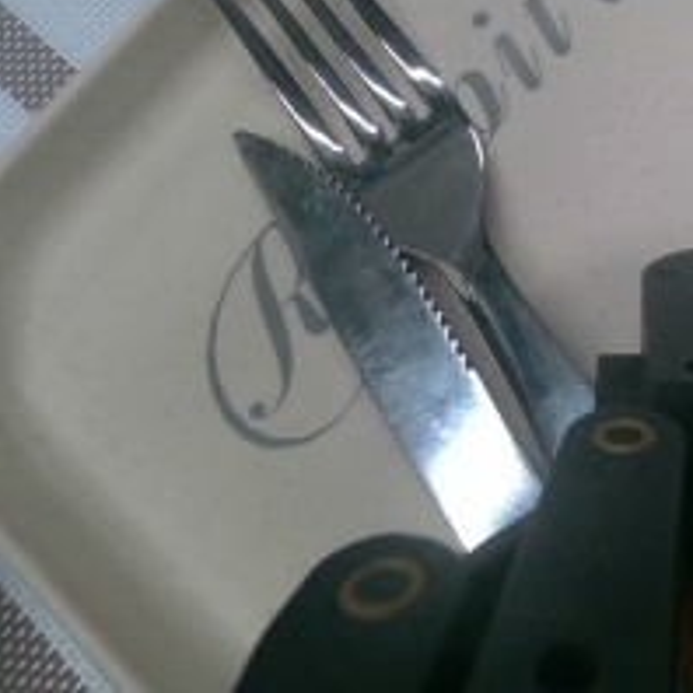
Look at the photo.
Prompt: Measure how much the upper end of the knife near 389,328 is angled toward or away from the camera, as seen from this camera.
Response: Away from the camera by 21 degrees

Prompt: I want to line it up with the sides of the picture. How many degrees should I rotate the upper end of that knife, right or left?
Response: Turn it right by 31 degrees

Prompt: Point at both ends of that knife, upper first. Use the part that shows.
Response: 263,121 and 509,524

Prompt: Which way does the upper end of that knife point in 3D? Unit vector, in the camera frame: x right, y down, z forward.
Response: (-0.46, -0.82, 0.34)

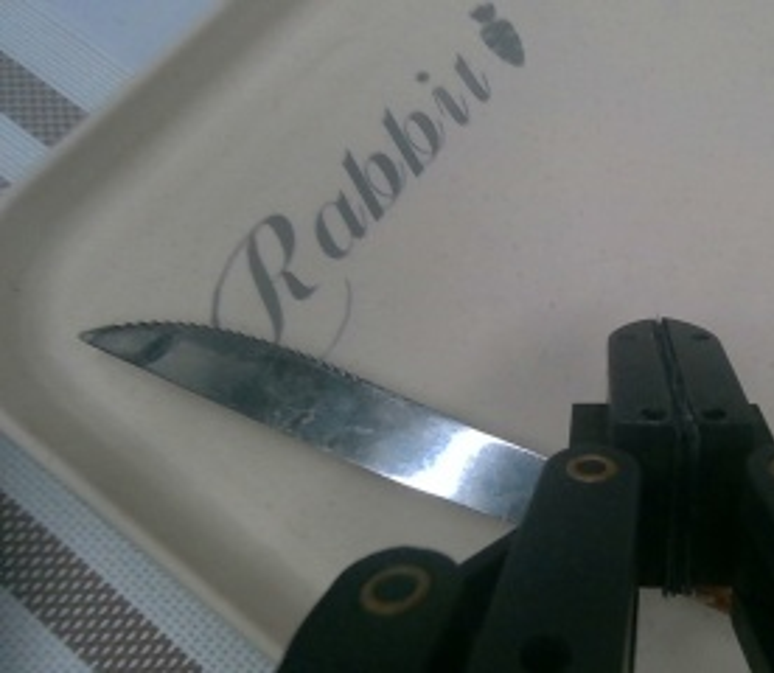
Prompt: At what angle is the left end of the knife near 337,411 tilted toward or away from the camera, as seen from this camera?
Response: Away from the camera by 27 degrees

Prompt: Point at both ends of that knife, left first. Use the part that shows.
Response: 98,310 and 531,493

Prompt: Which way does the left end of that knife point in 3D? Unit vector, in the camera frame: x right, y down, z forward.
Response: (-0.85, -0.36, 0.39)

